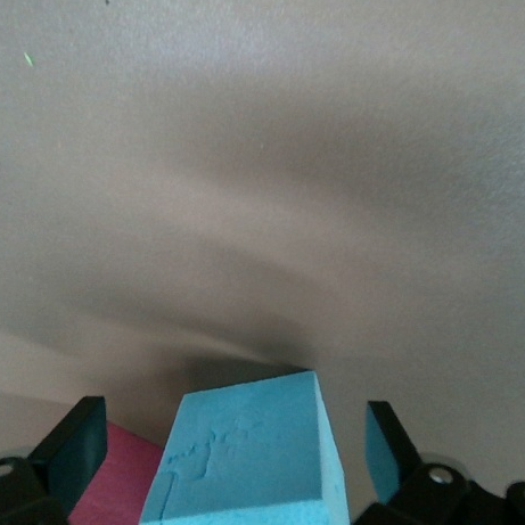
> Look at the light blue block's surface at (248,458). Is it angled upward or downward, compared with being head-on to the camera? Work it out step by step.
Normal (right, down, forward): x=-0.24, y=-0.90, z=-0.37
Result: up
